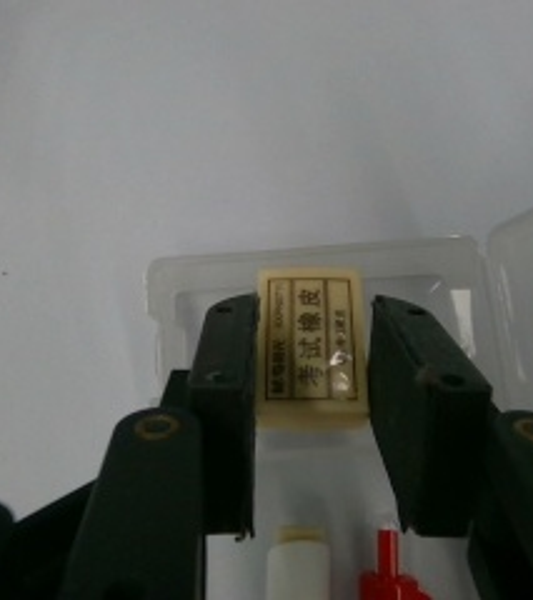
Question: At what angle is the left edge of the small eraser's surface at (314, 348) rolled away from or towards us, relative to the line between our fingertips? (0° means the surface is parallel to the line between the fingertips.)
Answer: 4 deg away.

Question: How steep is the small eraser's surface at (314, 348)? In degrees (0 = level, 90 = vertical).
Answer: 2 deg.

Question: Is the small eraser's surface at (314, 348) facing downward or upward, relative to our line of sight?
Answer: Up.

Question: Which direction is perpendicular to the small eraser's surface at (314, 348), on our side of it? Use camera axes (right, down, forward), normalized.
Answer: x=-0.06, y=-0.25, z=-0.97

